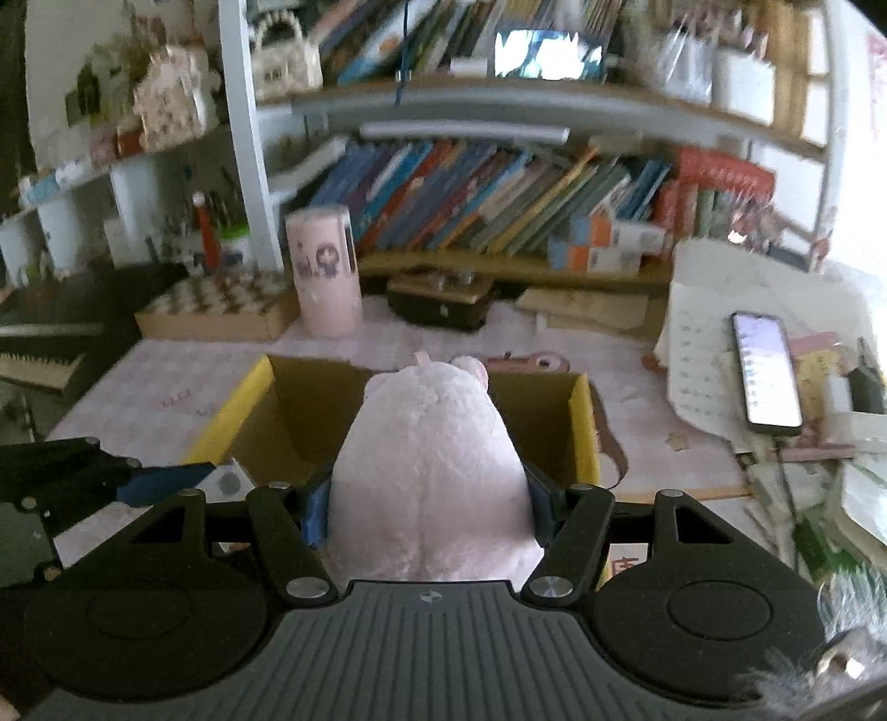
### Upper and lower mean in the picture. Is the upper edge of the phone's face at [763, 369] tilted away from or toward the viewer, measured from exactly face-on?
away

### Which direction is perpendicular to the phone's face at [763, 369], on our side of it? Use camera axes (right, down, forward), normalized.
(-0.23, -0.60, -0.77)

